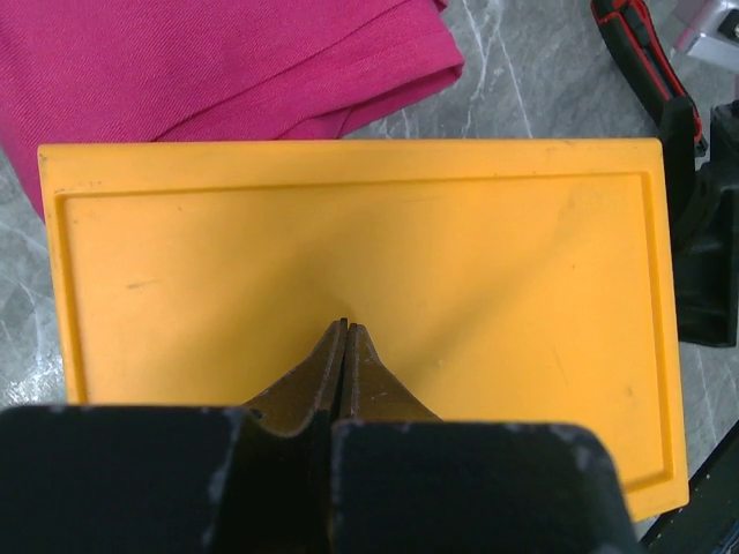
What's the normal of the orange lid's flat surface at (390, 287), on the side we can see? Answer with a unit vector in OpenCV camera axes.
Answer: (0.29, 0.03, -0.96)
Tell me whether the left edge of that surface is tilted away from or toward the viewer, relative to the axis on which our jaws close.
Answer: toward
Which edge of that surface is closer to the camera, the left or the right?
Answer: the left edge
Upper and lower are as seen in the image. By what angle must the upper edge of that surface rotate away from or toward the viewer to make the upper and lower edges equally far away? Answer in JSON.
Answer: {"turn": "away", "degrees": 3}
